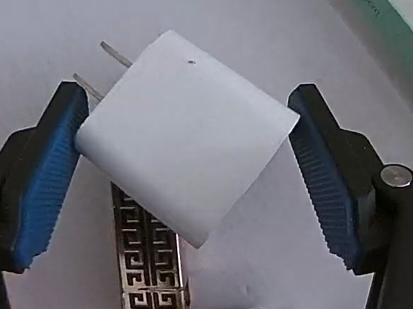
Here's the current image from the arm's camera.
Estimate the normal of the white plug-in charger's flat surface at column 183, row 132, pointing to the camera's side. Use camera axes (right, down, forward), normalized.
x=-0.04, y=-0.13, z=-0.99
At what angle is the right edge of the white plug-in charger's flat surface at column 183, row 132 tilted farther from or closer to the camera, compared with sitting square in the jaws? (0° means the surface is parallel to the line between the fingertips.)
Closer to the camera by 6°.
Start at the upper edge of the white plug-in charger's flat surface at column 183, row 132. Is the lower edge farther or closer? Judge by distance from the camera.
Closer.
